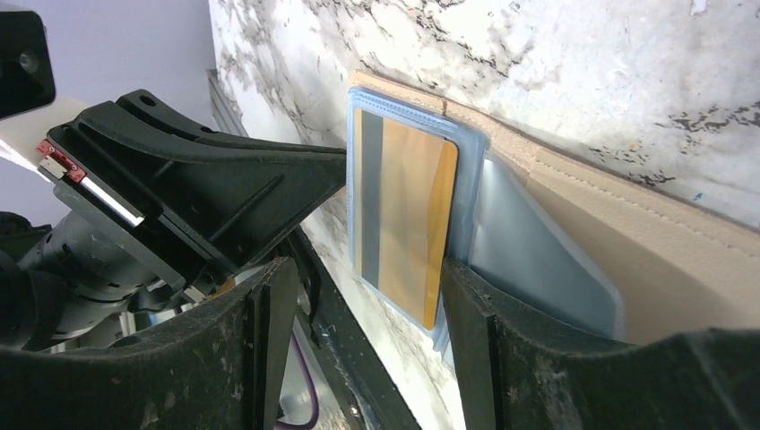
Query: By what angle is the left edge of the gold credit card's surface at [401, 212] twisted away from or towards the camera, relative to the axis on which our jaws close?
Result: Away from the camera by 51 deg.
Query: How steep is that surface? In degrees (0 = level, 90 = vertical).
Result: 8 deg.
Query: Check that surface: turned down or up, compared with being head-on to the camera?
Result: Down.
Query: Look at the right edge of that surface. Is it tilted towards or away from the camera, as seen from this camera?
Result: Towards the camera.
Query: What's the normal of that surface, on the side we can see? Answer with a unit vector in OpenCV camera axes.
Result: x=-0.78, y=0.29, z=-0.56
